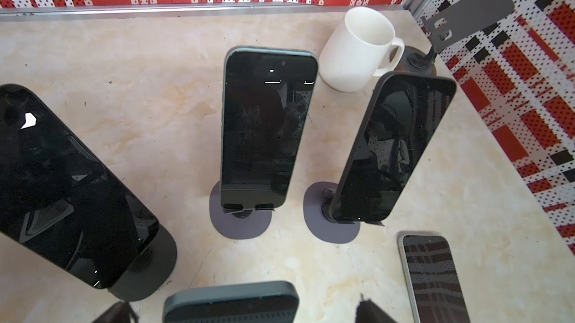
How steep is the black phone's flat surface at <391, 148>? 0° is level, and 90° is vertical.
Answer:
55 degrees
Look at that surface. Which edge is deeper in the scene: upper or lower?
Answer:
lower
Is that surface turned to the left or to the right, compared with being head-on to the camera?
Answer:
right
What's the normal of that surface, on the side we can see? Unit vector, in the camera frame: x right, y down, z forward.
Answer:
x=0.27, y=0.47, z=-0.84
